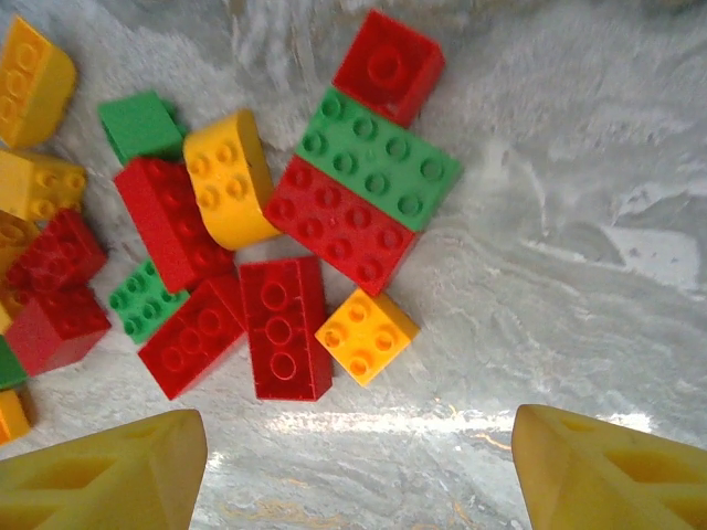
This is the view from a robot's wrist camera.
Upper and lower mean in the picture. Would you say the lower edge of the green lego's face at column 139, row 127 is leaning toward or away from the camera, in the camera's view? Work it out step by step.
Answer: Normal (right, down, forward): (0.36, -0.28, -0.89)
Result: Toward the camera.
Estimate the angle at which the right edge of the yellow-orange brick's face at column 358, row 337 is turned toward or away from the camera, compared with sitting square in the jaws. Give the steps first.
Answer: Normal (right, down, forward): (-0.32, 0.10, -0.94)
Line between the fingertips: (1.00, -0.02, -0.01)
Result: Toward the camera by 18°.
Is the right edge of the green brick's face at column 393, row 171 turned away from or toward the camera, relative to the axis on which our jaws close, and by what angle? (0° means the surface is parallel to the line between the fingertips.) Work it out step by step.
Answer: Normal (right, down, forward): (-0.32, 0.13, -0.94)
Line between the fingertips: (1.00, -0.02, -0.01)
Result: Toward the camera by 18°.
